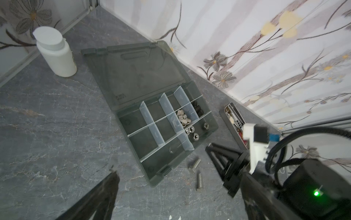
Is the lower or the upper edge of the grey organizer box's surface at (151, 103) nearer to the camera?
lower
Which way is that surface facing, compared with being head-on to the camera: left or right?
right
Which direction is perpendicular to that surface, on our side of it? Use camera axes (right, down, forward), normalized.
x=0.45, y=-0.31, z=-0.84
